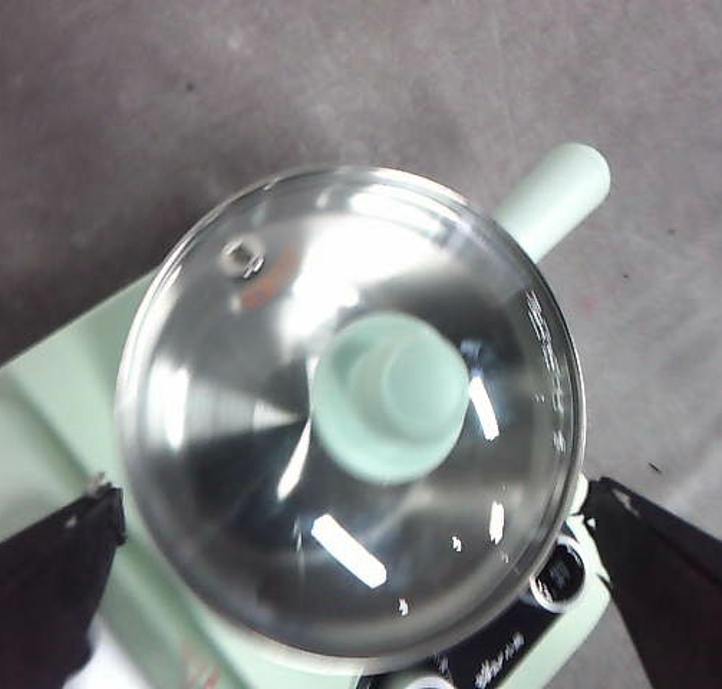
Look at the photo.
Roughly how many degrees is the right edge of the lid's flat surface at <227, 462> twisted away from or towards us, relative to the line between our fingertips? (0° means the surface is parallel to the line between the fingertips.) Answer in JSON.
{"direction": "away", "degrees": 17}
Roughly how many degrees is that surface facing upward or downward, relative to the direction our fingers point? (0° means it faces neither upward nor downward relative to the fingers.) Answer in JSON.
{"direction": "up", "degrees": 25}
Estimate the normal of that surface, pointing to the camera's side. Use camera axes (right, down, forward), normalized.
[0.30, -0.08, -0.95]
